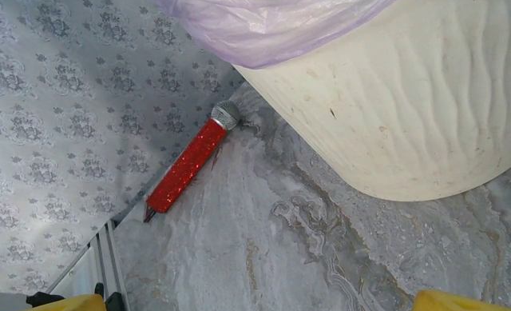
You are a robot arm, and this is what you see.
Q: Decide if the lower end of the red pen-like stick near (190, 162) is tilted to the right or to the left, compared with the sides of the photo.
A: left
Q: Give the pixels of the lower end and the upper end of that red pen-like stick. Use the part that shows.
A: (146, 222) and (233, 103)
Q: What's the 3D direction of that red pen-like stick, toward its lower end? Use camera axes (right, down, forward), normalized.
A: (-0.61, 0.80, 0.00)
